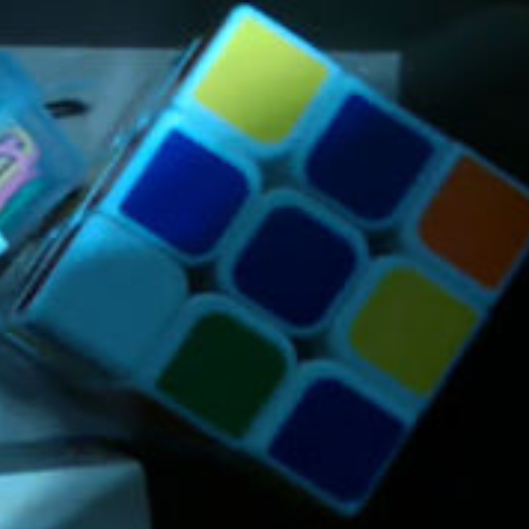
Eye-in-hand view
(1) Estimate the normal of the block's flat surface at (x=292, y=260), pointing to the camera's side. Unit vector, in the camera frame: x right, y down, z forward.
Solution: [0.31, -0.09, -0.95]
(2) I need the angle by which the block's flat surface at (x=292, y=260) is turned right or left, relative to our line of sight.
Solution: 19 degrees right
